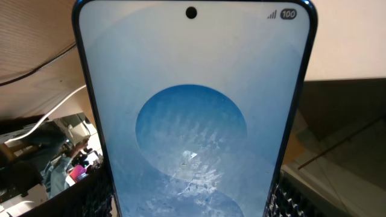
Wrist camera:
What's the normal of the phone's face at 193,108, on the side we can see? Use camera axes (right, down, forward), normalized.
x=-0.03, y=0.39, z=-0.92
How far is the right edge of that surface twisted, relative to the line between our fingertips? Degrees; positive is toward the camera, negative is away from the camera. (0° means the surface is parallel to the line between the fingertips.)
1
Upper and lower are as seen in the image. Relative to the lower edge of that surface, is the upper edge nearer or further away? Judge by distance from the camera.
nearer
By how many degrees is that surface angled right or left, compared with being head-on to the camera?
2 degrees left
